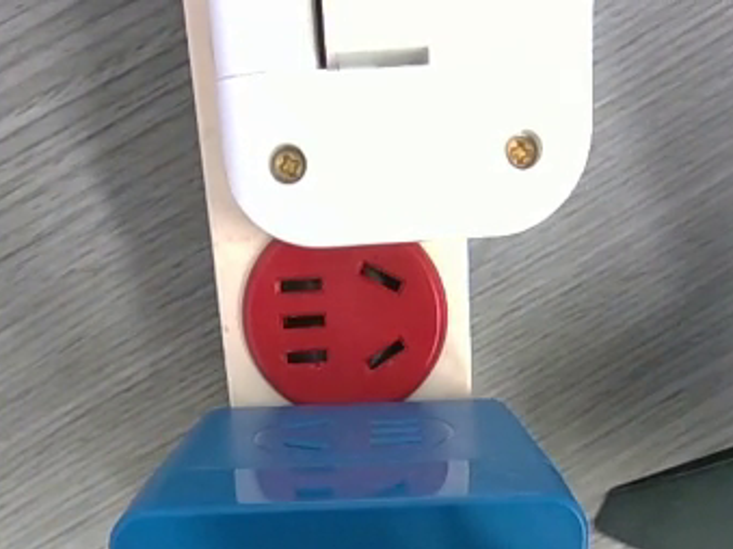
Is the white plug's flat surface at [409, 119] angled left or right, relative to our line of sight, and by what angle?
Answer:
Right by 4°
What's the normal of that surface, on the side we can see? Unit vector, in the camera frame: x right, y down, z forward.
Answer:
[0.03, 0.10, -0.99]
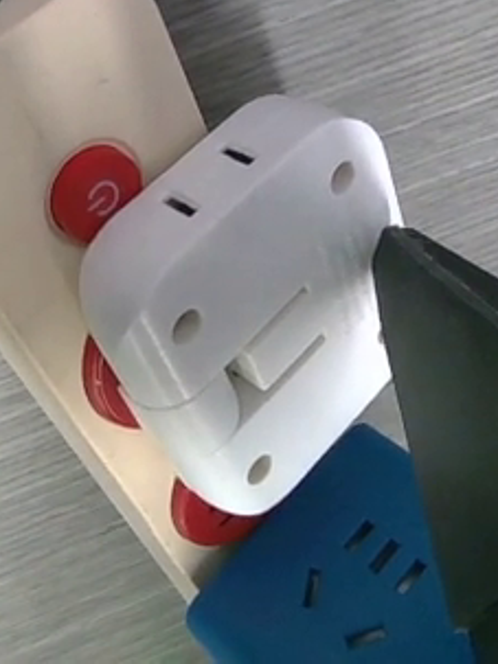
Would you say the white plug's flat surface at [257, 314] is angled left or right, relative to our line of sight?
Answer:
Right
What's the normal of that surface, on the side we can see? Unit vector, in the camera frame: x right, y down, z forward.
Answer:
[0.64, 0.40, -0.65]
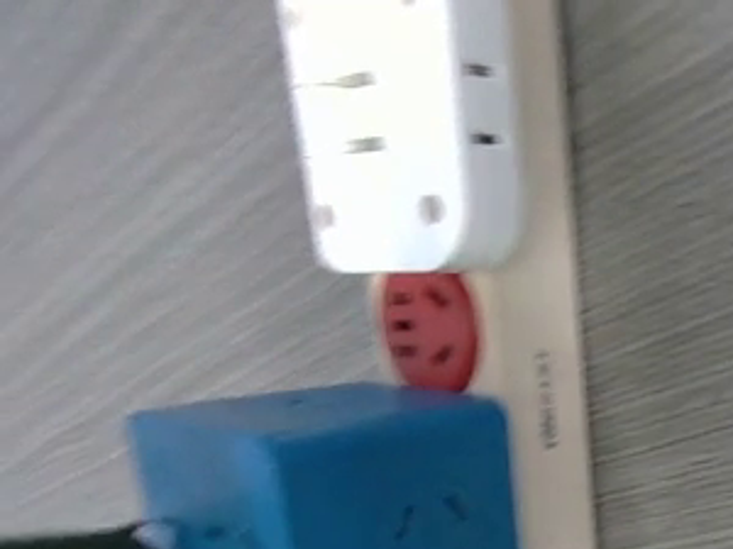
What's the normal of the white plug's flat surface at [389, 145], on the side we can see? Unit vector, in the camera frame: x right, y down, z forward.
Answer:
[-0.82, 0.06, -0.57]
